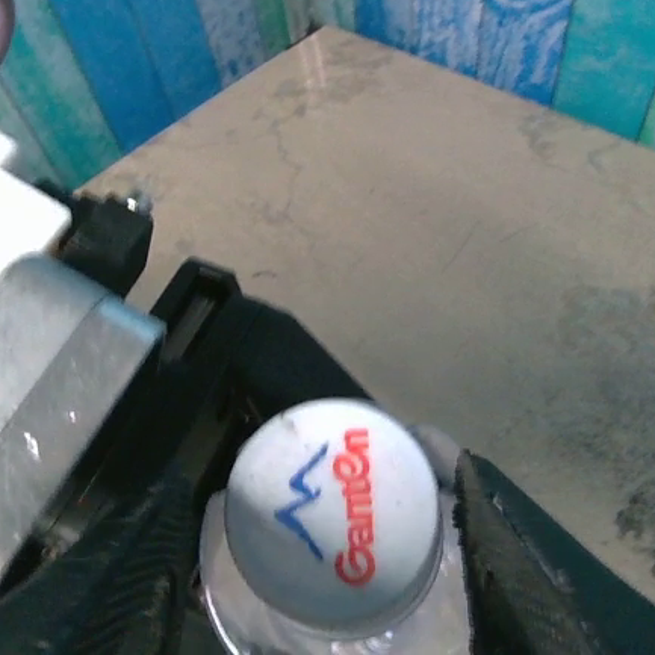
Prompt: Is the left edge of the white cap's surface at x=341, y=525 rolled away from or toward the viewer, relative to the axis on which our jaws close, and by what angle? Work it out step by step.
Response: Normal (right, down, forward): [-0.07, -0.41, -0.91]
Line between the fingertips: [1.00, -0.01, 0.00]
Result: Away by 4 degrees.

